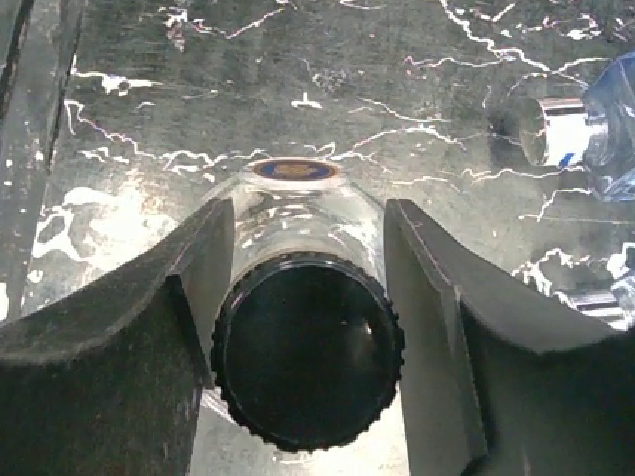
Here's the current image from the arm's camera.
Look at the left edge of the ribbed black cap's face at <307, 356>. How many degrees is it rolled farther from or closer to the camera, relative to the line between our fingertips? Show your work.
Normal (right, down, forward): x=0.05, y=0.02, z=-1.00
Line between the fingertips: x=1.00, y=-0.01, z=0.01
Result: closer by 2°

